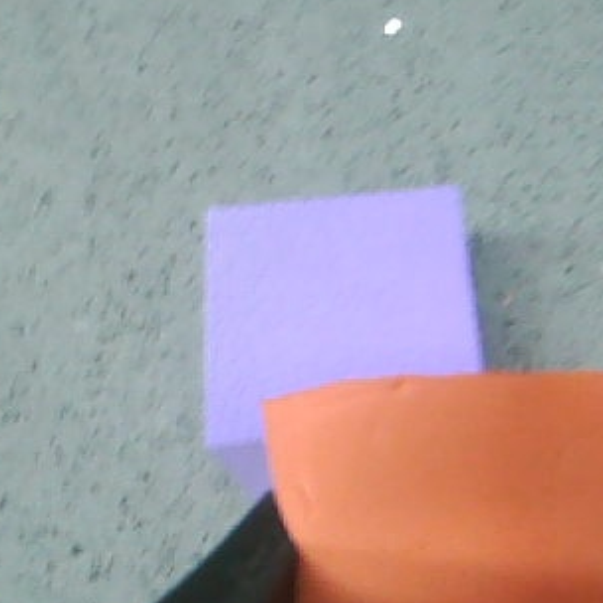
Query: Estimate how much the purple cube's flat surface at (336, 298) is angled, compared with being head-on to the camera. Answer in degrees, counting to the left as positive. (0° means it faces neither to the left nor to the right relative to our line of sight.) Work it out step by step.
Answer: Normal (right, down, forward): [-0.20, -0.48, -0.86]
Result: 11
